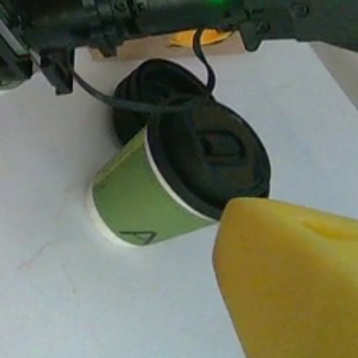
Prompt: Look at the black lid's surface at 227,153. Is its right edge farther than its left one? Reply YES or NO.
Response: YES

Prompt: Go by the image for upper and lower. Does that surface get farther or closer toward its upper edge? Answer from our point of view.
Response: farther

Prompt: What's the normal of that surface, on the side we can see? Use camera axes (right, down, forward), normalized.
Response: (0.65, -0.36, -0.67)

